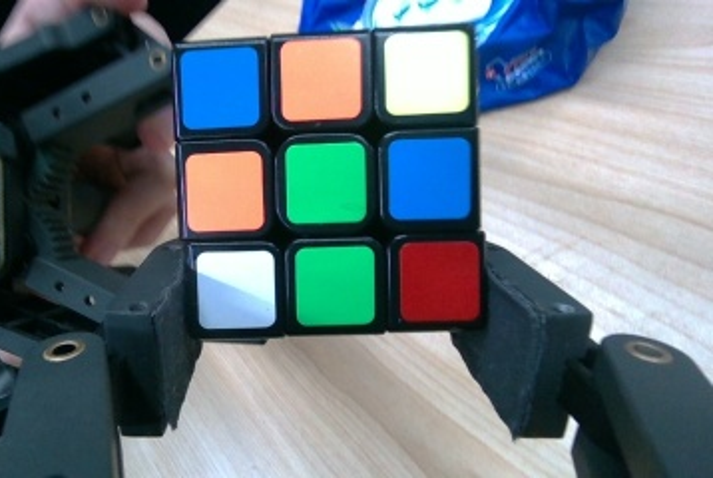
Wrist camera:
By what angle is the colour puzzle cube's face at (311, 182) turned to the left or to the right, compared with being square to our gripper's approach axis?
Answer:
left by 4°
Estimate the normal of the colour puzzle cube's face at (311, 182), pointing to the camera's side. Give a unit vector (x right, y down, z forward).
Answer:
(0.09, 0.07, -0.99)
